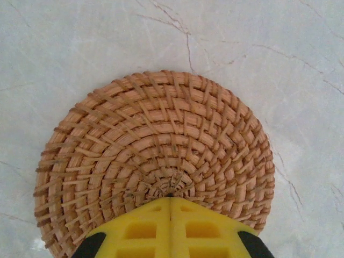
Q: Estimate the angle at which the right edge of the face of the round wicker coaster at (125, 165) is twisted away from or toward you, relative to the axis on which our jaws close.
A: Away by 10 degrees.
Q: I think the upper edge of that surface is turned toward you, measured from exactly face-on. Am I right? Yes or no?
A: Yes.
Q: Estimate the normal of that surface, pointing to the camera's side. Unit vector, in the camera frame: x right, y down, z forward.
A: (0.19, 0.17, -0.97)
